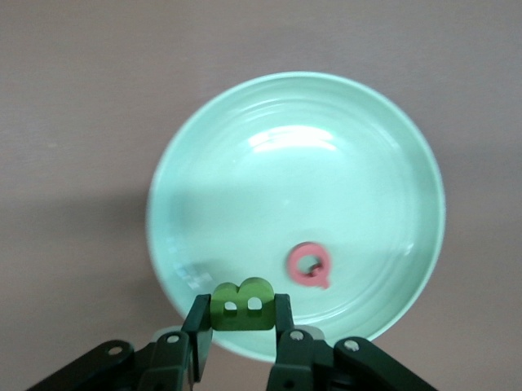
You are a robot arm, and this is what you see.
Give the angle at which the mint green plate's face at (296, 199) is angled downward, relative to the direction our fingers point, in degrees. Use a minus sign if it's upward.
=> 2
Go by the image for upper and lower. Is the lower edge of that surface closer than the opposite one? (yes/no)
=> No.
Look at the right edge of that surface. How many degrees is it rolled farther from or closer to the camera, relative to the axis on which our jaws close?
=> Farther by 2°.
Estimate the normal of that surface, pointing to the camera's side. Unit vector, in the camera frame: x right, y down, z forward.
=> (0.04, 0.14, -0.99)
